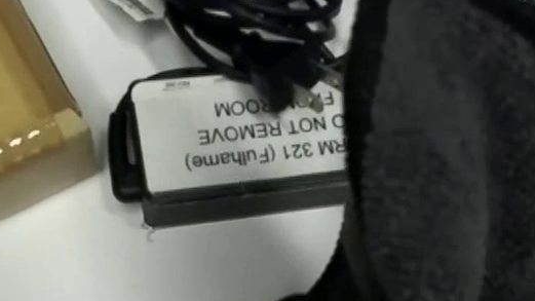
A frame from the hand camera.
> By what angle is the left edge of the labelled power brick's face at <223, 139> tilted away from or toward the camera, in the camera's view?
7 degrees toward
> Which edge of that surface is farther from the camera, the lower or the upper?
upper
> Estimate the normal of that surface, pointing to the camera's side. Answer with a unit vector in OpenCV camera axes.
x=0.17, y=-0.36, z=-0.92
